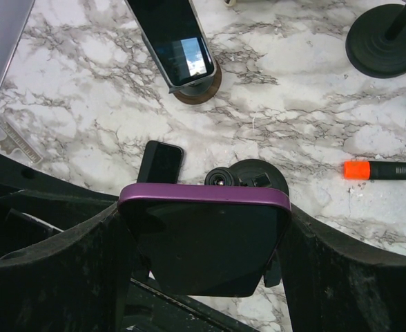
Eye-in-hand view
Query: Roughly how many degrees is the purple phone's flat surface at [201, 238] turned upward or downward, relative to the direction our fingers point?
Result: 0 degrees.
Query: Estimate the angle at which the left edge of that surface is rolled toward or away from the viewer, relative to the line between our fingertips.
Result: Away by 3 degrees.
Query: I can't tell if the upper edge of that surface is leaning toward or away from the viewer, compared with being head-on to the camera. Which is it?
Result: Toward.
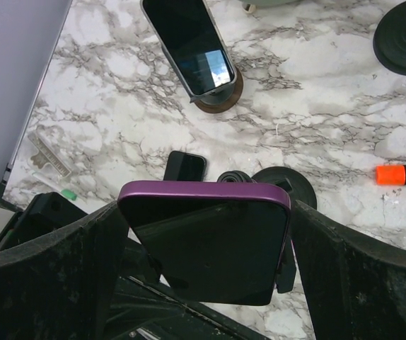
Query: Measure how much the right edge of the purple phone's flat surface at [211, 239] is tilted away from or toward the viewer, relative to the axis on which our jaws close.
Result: Toward by 5 degrees.
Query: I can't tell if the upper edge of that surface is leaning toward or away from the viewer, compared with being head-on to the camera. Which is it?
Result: Toward.
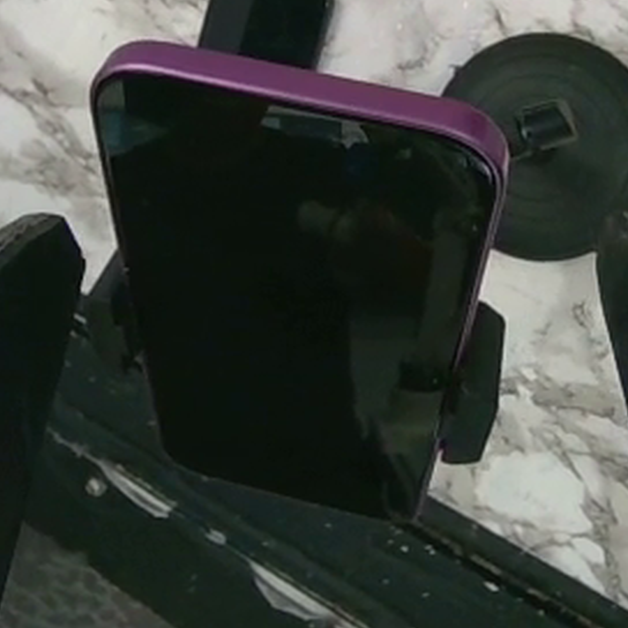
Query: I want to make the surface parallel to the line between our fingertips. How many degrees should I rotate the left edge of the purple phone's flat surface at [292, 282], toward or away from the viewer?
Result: Turn it toward the viewer by 12 degrees.
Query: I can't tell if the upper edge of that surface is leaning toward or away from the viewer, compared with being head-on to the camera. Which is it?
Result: Toward.
